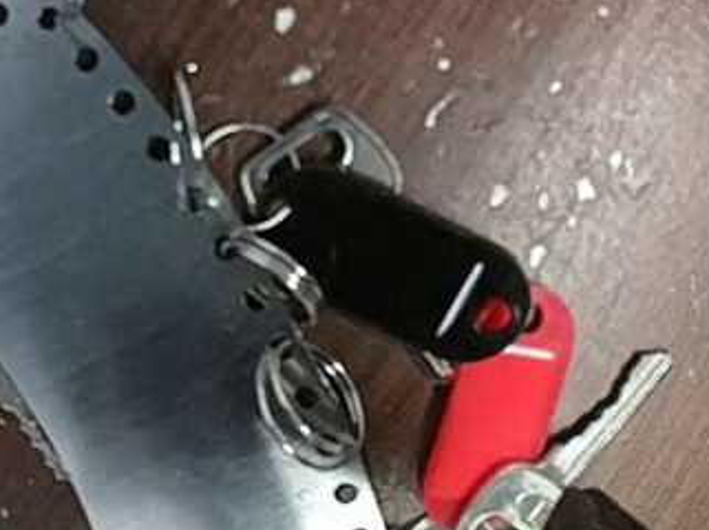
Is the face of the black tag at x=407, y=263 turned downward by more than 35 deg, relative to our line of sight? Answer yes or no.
No.
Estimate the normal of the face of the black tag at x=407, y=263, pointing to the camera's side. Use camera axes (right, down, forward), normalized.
[-0.05, 0.28, -0.96]
